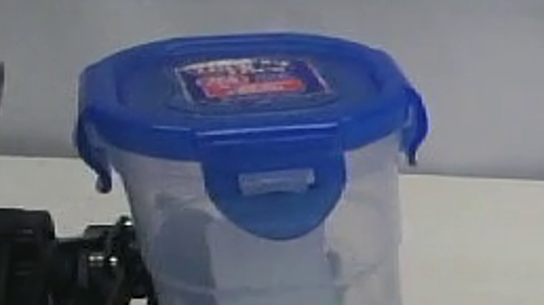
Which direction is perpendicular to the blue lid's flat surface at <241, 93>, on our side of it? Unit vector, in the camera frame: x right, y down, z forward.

x=-0.10, y=-0.92, z=-0.38

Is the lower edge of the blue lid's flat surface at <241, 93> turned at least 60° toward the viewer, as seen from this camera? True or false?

True.

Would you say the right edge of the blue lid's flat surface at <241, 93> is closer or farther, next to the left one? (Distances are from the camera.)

Closer.

